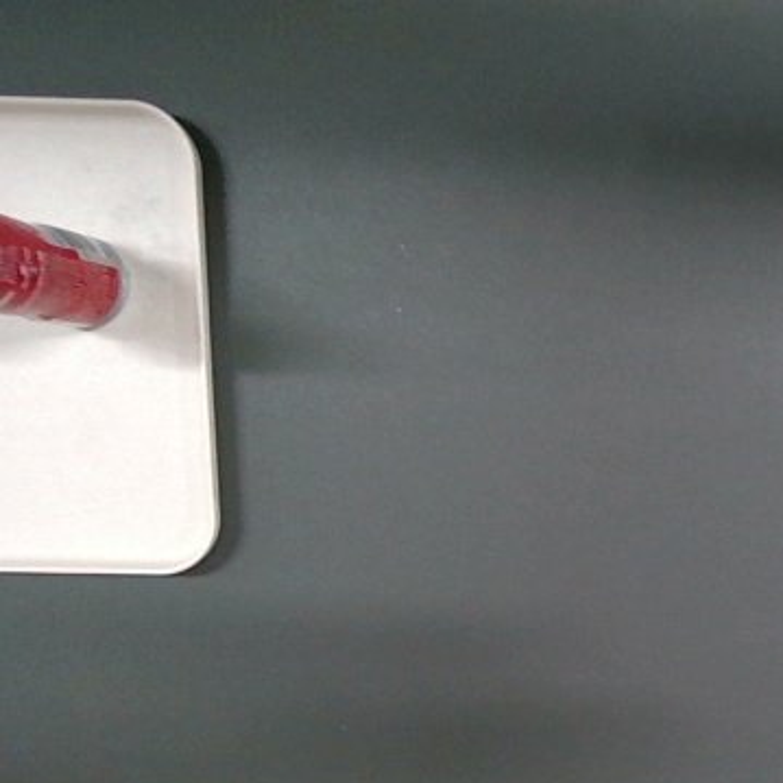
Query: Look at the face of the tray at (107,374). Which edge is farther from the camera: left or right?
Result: Left.
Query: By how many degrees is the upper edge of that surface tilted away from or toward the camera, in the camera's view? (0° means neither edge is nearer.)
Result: 2 deg away.
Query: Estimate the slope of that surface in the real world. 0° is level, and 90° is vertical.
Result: 0 deg.
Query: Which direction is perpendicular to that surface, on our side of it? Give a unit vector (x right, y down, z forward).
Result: (-0.33, -0.04, -0.94)
